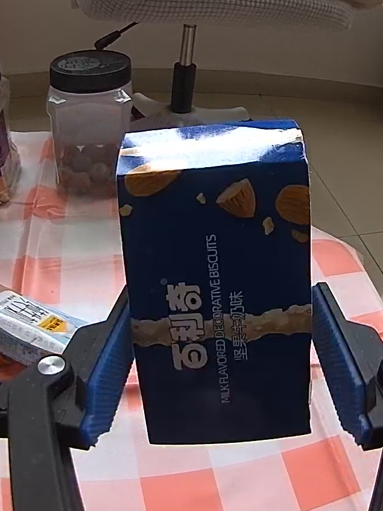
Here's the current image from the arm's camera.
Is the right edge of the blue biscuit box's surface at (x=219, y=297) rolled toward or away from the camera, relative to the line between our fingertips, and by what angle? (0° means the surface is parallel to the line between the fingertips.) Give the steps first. Normal (right, down, forward): x=-0.07, y=0.18, z=-0.98
Line between the fingertips: x=1.00, y=0.01, z=-0.08
Result: Away from the camera by 1 deg
